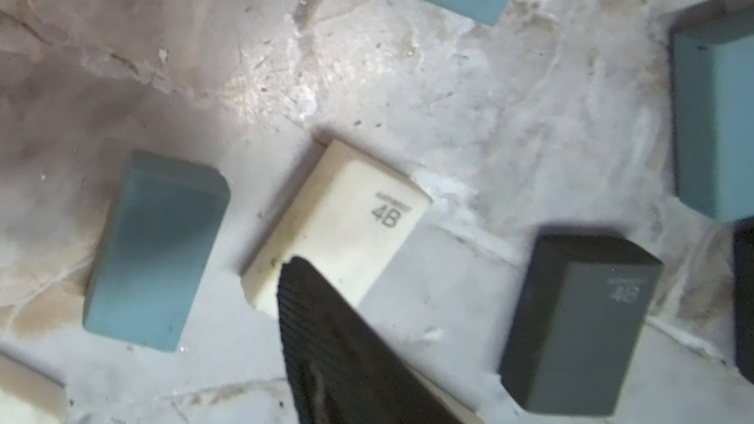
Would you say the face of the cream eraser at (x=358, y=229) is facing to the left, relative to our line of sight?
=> No.
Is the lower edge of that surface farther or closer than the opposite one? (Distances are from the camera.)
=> Farther.
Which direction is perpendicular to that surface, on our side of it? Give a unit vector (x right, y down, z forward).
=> x=0.44, y=0.51, z=-0.74
